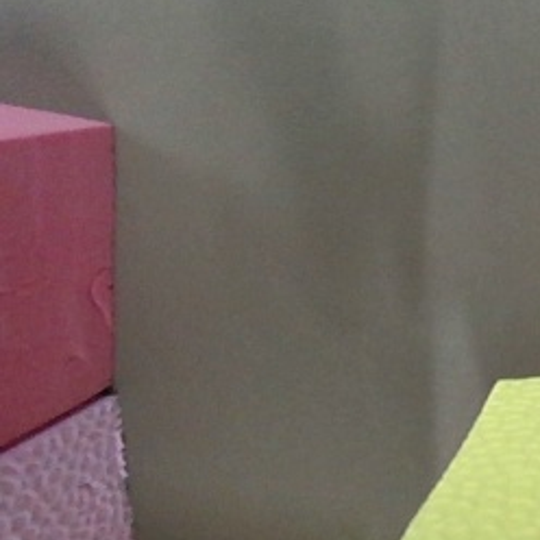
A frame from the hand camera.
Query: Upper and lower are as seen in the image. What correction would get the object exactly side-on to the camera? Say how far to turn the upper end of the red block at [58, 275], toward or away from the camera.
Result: Turn it 17° away from the camera
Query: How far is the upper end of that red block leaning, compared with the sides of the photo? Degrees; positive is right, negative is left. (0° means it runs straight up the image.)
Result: 1
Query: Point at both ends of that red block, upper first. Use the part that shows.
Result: [62, 111] and [53, 442]
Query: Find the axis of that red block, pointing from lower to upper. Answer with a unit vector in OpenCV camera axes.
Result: [0.06, -0.96, -0.28]
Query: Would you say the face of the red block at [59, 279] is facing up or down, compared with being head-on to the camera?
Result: Down
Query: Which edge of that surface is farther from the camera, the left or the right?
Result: Right
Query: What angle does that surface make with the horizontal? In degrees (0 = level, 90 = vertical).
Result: 90°
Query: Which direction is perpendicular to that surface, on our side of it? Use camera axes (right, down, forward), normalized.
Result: [0.87, 0.18, -0.46]
